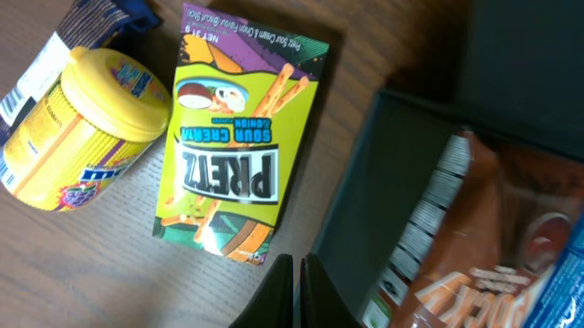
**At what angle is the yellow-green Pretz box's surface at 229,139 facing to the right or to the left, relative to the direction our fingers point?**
Left by 2 degrees.

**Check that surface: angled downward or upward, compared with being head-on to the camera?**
Down.

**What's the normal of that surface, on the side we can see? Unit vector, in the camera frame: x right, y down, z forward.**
(-0.04, 0.34, -0.94)

